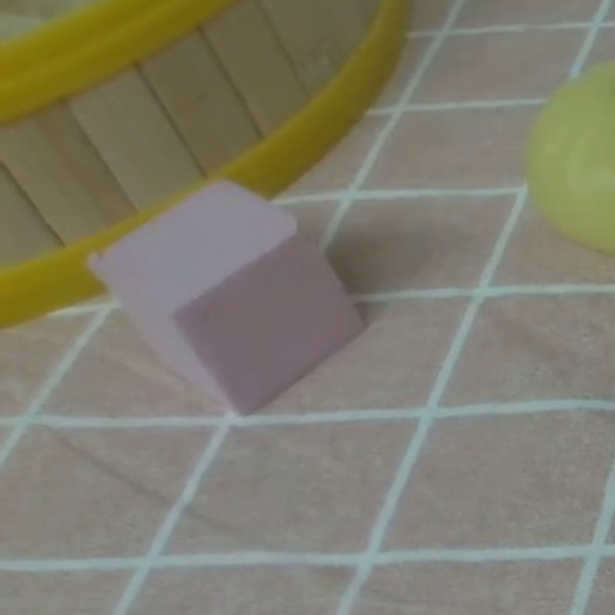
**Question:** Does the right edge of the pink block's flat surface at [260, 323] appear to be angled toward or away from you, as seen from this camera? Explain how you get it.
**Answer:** Normal (right, down, forward): [0.53, 0.39, -0.75]
Result: Away

